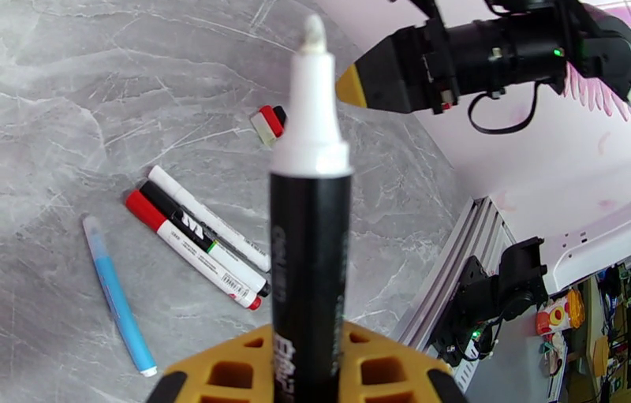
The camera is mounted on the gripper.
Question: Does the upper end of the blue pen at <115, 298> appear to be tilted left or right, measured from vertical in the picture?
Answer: Left

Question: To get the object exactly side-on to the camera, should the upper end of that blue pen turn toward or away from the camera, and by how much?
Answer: Turn it 9° toward the camera

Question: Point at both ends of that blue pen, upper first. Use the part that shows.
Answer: <90, 215> and <151, 376>

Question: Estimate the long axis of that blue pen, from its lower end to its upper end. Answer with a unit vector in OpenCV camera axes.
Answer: [-0.46, -0.87, 0.18]

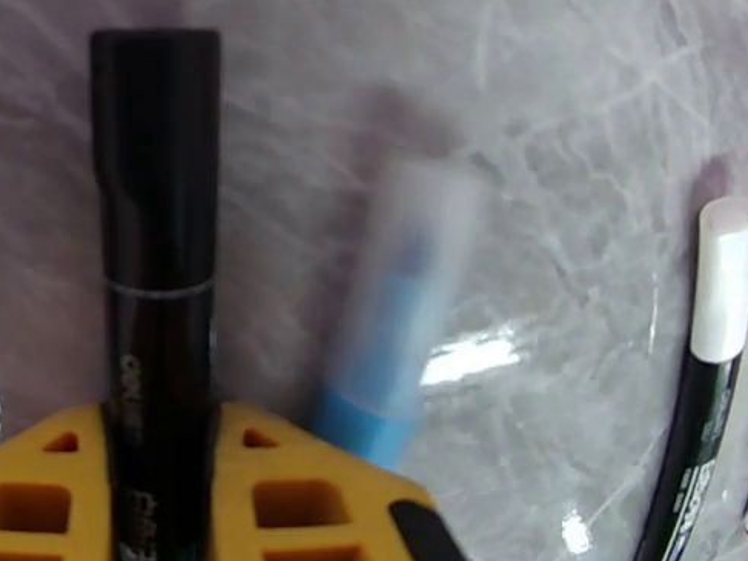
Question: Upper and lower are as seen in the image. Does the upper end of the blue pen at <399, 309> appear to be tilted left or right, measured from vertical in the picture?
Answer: Right

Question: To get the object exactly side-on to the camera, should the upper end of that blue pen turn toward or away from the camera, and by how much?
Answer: Turn it 20° away from the camera

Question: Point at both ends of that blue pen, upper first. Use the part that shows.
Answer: <436, 155> and <350, 458>

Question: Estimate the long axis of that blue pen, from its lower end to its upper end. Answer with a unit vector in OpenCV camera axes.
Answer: [0.22, -0.93, -0.29]

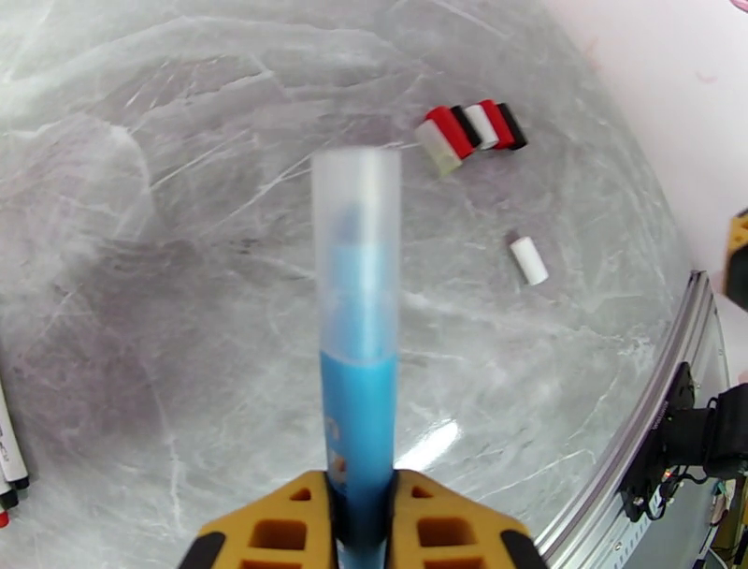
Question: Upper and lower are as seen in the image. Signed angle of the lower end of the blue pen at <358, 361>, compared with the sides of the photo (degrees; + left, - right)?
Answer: 0

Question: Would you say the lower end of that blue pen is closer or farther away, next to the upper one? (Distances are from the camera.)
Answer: Farther away

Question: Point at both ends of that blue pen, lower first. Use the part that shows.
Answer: <361, 568> and <357, 147>

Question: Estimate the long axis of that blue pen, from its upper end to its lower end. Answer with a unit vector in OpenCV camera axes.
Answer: [0.00, 0.97, 0.23]

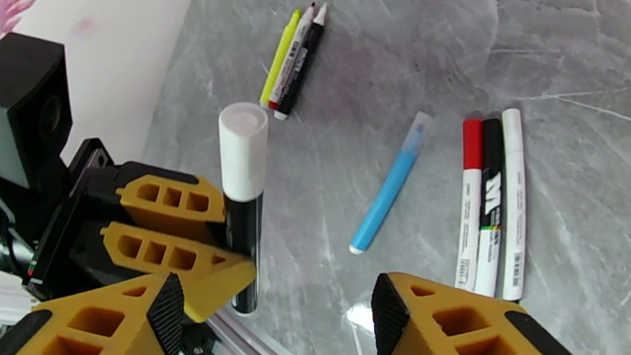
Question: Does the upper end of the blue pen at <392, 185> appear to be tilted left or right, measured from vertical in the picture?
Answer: Right

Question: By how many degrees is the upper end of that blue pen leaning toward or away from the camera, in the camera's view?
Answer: 8° toward the camera

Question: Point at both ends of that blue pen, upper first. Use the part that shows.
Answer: <426, 114> and <354, 254>

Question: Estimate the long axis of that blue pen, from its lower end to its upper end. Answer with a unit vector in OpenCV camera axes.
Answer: [0.43, -0.88, -0.20]

